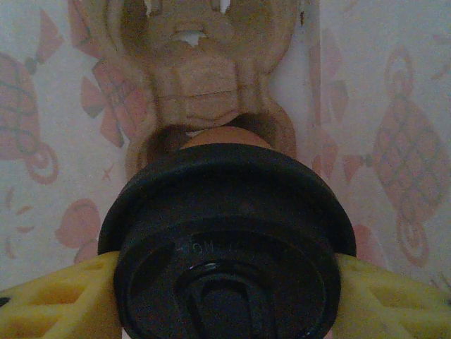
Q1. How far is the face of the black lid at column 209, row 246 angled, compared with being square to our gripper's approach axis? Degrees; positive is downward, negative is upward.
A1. -5

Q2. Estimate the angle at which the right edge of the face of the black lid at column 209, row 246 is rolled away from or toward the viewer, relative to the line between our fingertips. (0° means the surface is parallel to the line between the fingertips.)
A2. 2° away

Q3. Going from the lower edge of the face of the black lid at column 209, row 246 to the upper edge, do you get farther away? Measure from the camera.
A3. No

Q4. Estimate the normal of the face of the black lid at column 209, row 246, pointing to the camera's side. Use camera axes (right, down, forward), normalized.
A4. (0.03, 0.37, -0.93)

